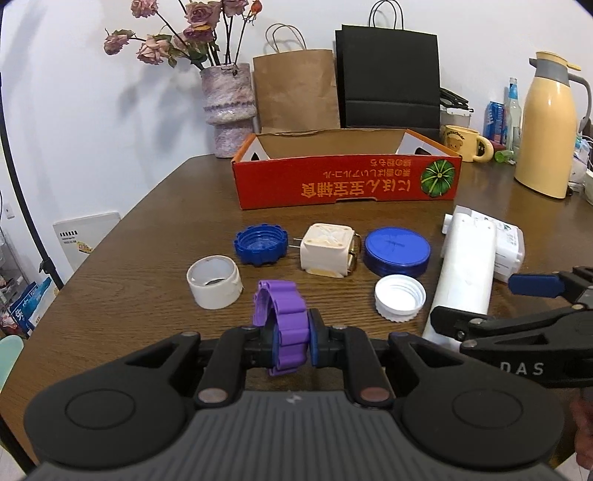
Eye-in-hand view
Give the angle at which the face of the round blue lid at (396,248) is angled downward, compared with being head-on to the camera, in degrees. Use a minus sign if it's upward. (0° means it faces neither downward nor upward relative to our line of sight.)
-55

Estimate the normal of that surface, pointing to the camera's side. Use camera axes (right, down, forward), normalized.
x=-0.07, y=-0.83, z=-0.56

